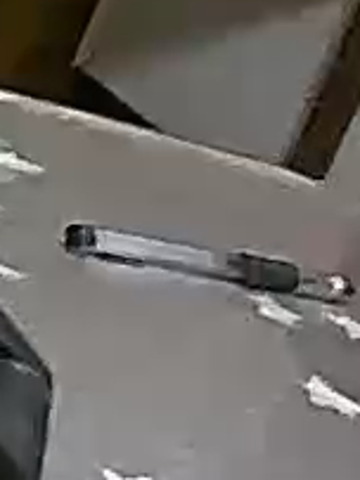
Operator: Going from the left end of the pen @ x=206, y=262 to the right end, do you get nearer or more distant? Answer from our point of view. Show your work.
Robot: Ends: right x=349, y=292; left x=62, y=234
Axis, left to right (right, down, forward): [0.70, 0.13, 0.71]
Result: more distant
